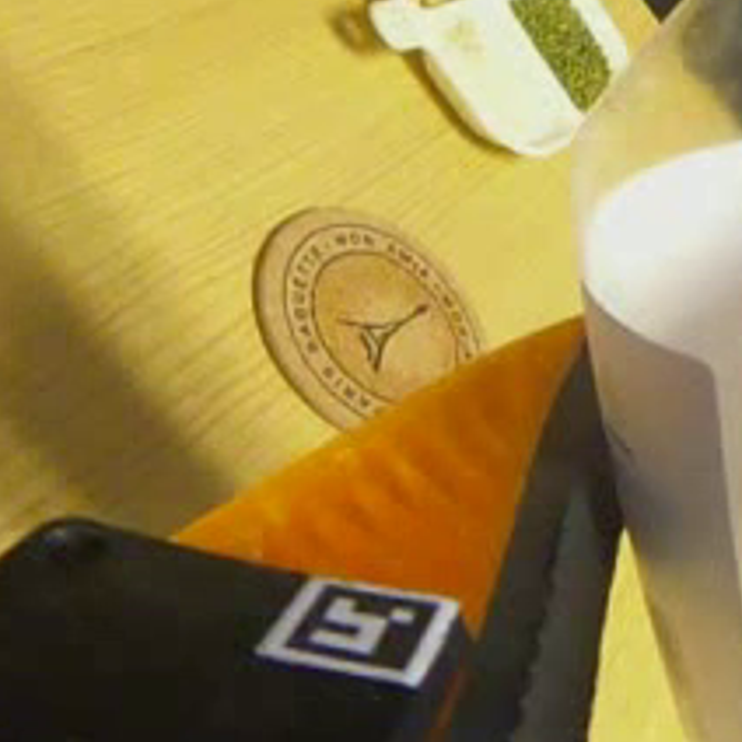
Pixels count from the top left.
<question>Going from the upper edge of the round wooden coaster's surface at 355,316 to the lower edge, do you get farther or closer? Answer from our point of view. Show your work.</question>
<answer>Normal (right, down, forward): (0.59, -0.29, -0.75)
Result: closer</answer>
